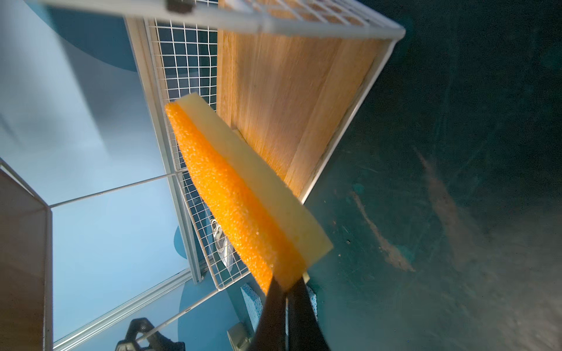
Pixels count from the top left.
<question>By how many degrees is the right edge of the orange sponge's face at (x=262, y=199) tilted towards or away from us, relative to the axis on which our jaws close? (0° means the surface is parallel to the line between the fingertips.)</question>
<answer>2 degrees away</answer>
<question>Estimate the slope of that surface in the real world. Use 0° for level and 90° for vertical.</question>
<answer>74 degrees</answer>
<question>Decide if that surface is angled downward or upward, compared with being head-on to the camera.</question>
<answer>up</answer>
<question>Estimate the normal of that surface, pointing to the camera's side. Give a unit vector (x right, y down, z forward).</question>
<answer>[0.03, -0.48, -0.88]</answer>
